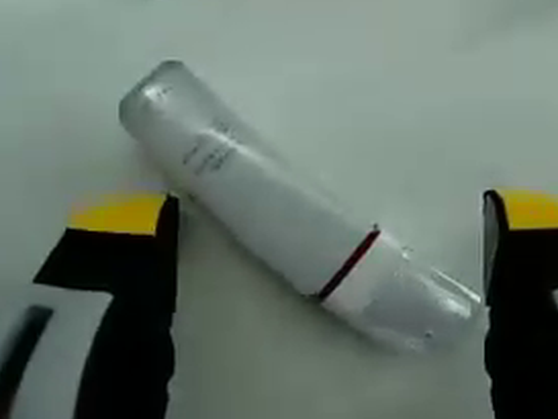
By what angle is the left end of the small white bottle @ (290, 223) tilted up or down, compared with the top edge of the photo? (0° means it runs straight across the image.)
Up by 38°.

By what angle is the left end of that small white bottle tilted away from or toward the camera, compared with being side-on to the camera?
Away by 3°.

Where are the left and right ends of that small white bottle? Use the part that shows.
(138, 83) and (459, 338)

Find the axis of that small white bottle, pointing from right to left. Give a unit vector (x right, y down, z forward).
(-0.76, -0.65, 0.08)

